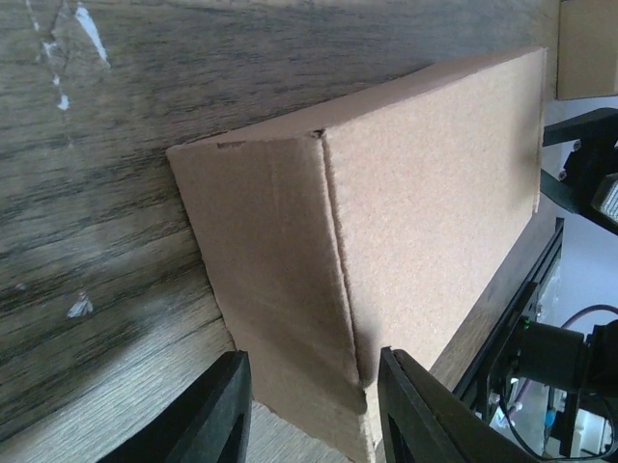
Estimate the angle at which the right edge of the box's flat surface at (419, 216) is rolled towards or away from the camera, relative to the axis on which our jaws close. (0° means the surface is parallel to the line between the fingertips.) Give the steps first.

Normal (right, down, forward): [0.74, 0.13, -0.66]
Line between the fingertips: [1.00, -0.01, -0.02]
Result: Away by 49 deg.

